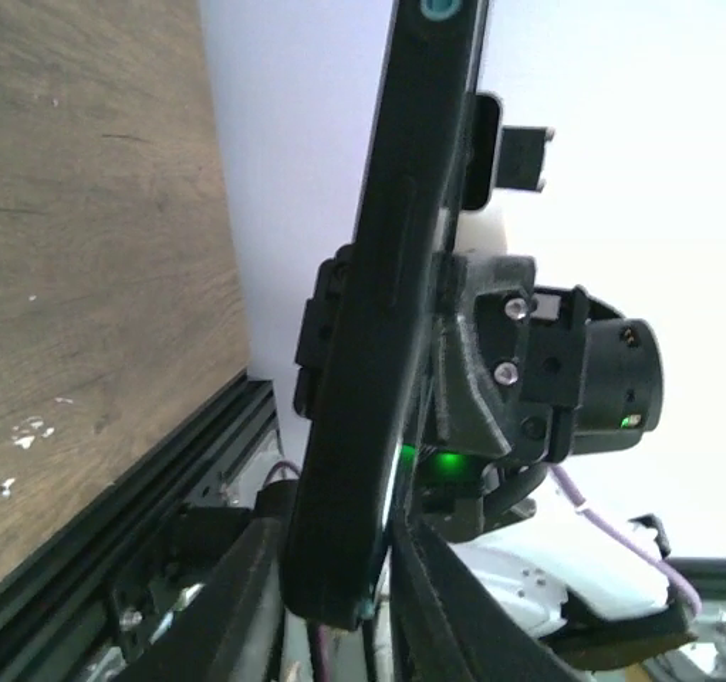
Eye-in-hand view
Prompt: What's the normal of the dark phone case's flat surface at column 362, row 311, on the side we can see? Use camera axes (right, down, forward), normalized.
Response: (-0.20, -0.07, -0.98)

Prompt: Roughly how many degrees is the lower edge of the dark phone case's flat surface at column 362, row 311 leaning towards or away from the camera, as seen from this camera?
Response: 7° towards

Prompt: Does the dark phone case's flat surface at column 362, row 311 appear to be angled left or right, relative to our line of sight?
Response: left

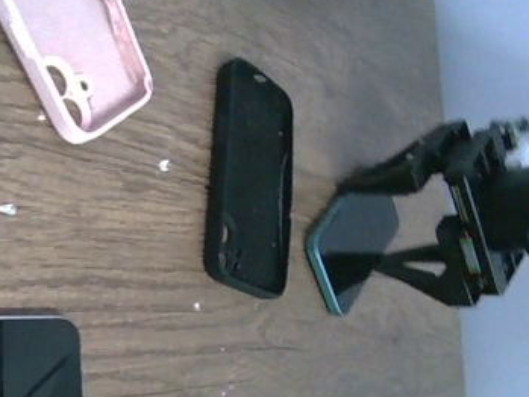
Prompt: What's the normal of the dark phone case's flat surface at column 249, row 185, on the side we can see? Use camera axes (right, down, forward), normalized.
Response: (0.84, -0.17, -0.52)

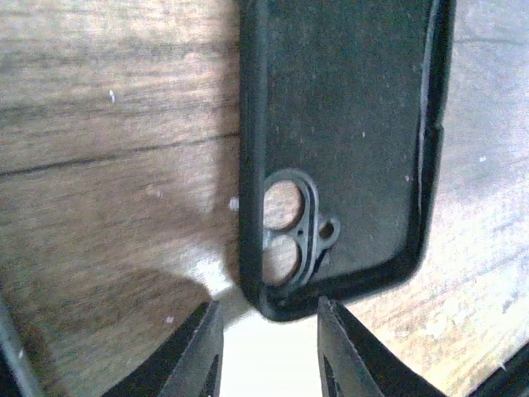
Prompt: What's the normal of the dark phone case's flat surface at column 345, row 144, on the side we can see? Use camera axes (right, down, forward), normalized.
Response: (0.46, 0.19, -0.87)

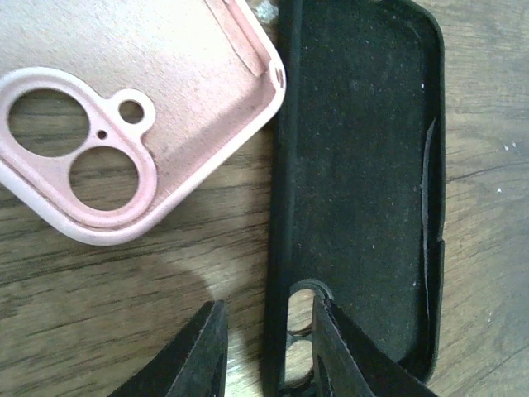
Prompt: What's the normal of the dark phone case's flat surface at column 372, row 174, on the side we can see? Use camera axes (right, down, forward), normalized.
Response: (0.46, -0.01, -0.89)

